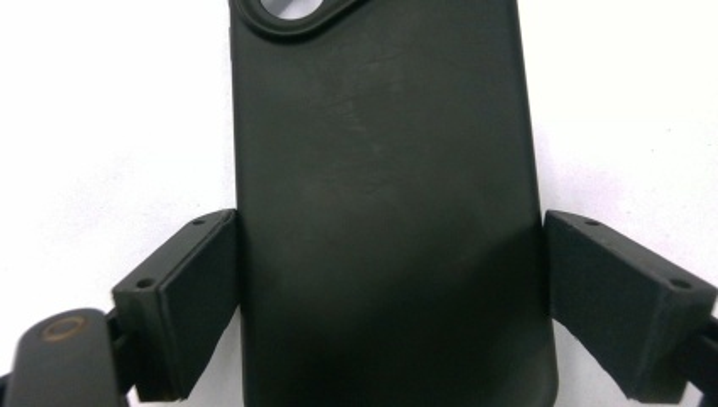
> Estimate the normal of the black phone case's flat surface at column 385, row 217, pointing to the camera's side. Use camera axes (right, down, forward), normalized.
(-0.03, -0.08, -1.00)
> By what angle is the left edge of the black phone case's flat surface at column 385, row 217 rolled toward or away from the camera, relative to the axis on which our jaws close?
away from the camera by 2°
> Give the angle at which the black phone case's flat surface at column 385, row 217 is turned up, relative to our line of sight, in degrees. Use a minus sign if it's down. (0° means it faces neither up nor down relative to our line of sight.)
2
